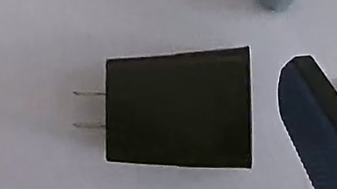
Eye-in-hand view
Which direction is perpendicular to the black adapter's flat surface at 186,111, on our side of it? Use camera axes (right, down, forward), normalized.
(-0.21, 0.02, -0.98)
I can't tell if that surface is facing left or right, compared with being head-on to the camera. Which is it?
Left
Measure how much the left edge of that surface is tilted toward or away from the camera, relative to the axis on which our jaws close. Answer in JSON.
{"direction": "away", "degrees": 18}
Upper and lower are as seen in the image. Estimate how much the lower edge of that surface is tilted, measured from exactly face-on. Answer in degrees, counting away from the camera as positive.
3
